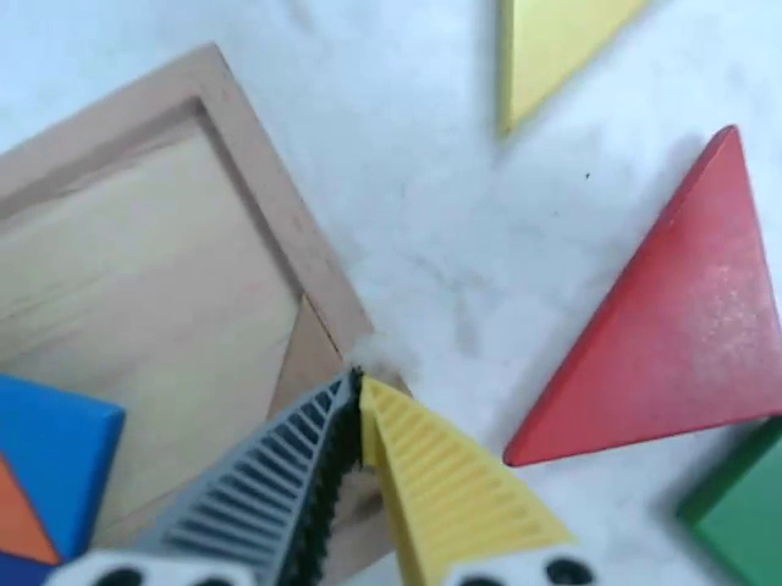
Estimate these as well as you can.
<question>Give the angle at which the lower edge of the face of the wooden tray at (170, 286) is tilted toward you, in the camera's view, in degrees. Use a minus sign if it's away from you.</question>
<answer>4</answer>
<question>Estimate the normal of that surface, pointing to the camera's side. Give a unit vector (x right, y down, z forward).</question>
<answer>x=-0.01, y=-0.05, z=-1.00</answer>
